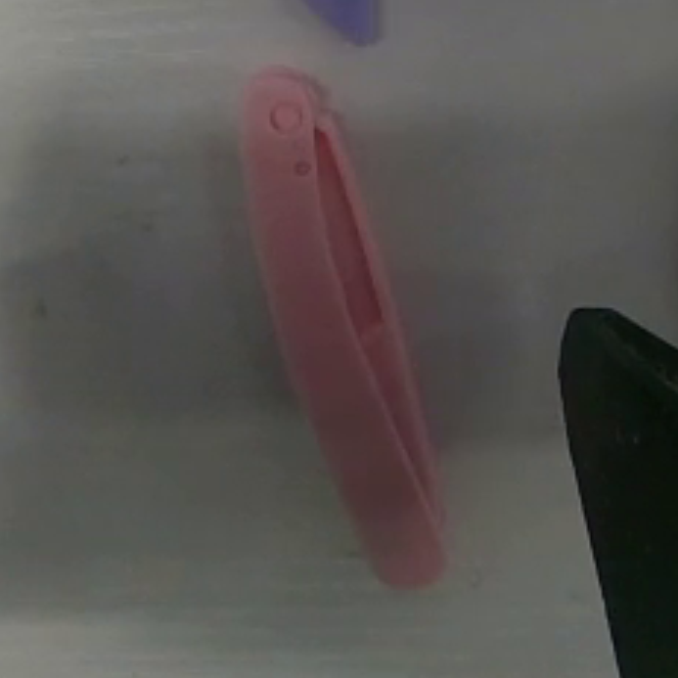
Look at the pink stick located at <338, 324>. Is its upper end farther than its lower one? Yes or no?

No

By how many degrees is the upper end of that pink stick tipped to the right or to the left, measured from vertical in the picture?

15 degrees left

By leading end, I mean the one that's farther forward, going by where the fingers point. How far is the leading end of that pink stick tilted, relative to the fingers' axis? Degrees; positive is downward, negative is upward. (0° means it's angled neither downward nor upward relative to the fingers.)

-59

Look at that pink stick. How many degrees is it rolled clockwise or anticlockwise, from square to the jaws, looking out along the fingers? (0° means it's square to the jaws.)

17 degrees anticlockwise

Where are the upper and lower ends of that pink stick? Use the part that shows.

<268, 70> and <412, 590>

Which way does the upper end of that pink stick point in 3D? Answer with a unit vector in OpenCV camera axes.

x=-0.24, y=-0.86, z=-0.44

